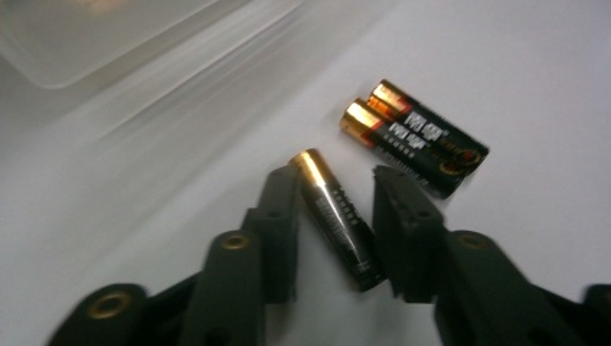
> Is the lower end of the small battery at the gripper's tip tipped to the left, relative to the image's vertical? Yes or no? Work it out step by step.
Ends: lower x=375, y=285; upper x=300, y=152
Result: No
